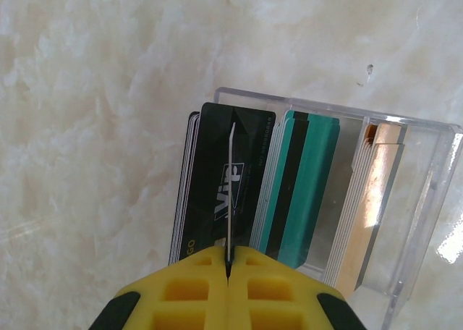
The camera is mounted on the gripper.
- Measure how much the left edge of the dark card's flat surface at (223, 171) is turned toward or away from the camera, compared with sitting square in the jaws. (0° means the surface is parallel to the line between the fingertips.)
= 45 degrees toward the camera
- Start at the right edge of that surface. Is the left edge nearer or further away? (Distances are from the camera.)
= Nearer
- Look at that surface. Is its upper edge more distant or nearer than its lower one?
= Nearer
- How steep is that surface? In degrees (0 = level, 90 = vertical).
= 69 degrees
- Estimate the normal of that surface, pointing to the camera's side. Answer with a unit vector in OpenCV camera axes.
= [0.72, 0.28, -0.64]
